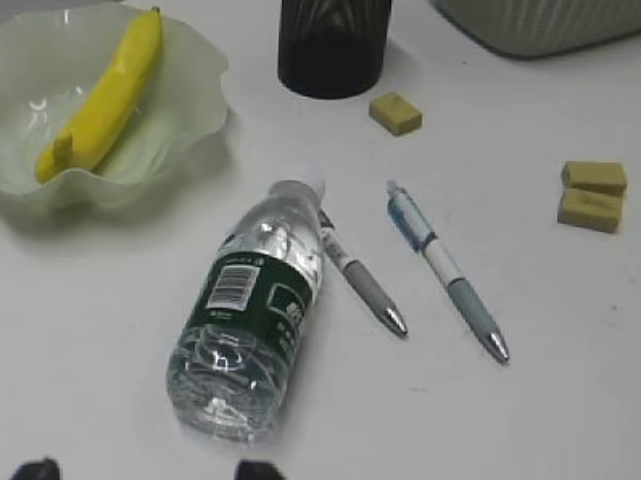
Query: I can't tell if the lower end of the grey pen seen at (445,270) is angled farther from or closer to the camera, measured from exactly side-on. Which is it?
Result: closer to the camera
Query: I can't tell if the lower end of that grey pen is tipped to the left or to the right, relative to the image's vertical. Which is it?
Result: to the right
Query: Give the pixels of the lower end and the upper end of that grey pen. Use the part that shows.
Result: (507,361) and (386,183)
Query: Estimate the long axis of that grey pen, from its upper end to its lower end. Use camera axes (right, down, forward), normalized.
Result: x=0.37, y=0.68, z=-0.64
